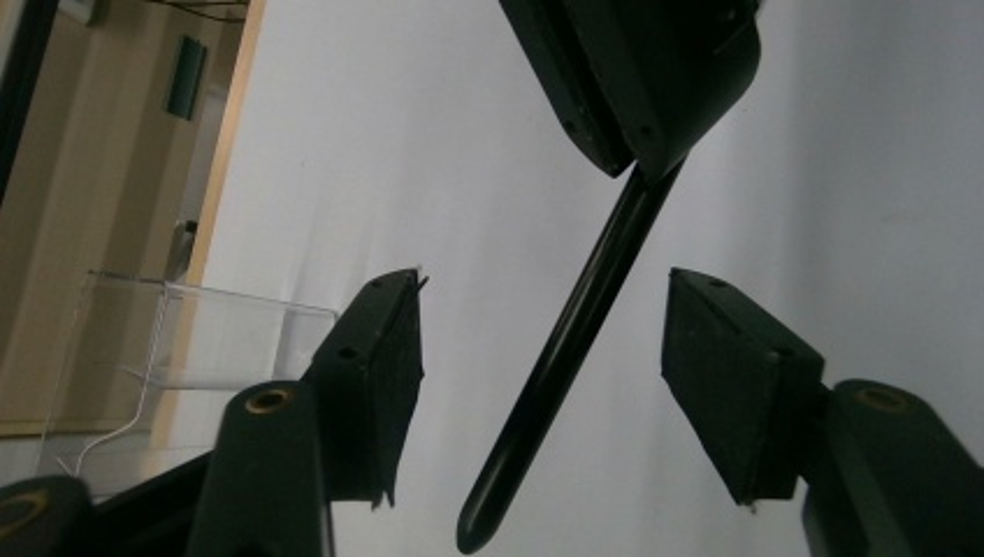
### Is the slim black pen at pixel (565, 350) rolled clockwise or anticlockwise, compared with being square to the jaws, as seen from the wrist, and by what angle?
Clockwise by 27 deg.

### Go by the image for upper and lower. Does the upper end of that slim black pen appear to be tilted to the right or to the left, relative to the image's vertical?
Right.

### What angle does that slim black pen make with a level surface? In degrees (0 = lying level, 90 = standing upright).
4 deg.

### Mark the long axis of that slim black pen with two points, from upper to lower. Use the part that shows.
(663, 156) and (462, 553)

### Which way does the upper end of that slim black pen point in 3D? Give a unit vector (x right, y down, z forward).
x=0.44, y=-0.90, z=-0.05

